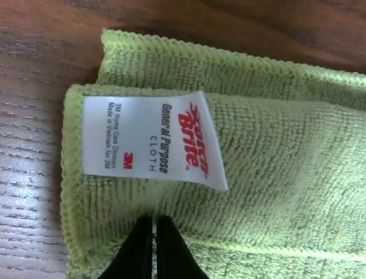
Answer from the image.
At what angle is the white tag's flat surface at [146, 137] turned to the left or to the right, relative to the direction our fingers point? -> 5° to the right
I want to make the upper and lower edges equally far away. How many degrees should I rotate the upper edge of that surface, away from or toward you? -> Turn it 3° away from me
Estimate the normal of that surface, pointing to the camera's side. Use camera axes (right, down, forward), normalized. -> [0.20, 0.05, -0.98]
